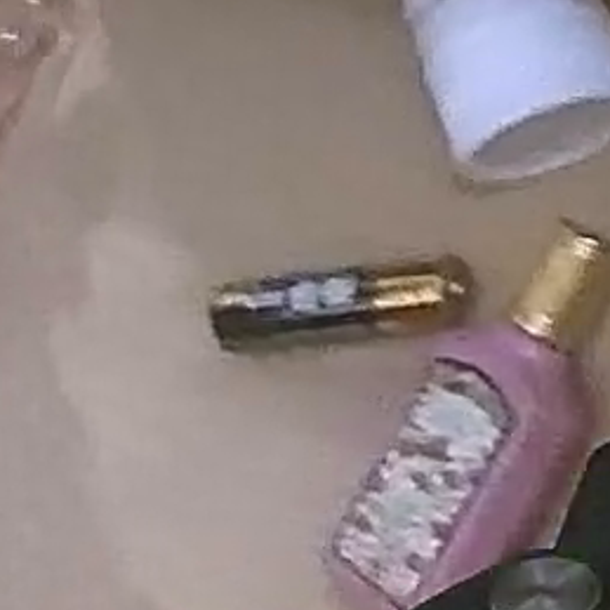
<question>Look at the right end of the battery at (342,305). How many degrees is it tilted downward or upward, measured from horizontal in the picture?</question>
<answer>Upward by 6°.</answer>
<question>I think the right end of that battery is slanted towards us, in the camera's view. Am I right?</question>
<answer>Yes.</answer>
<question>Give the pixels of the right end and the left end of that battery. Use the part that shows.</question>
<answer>(478,291) and (207,318)</answer>
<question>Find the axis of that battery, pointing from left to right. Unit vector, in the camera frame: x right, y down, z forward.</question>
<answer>(0.84, -0.10, -0.53)</answer>
